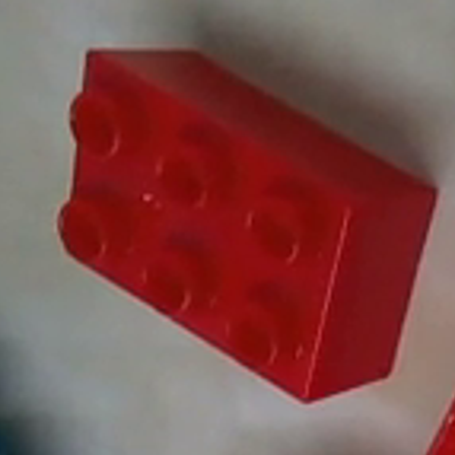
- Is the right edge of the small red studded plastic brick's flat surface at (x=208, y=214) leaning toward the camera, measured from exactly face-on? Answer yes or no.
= yes
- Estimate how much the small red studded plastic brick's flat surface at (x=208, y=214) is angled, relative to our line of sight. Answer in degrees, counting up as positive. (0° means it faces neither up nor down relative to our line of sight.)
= -10
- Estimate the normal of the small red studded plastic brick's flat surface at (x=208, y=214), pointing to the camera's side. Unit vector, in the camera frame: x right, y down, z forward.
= (-0.70, 0.13, -0.70)
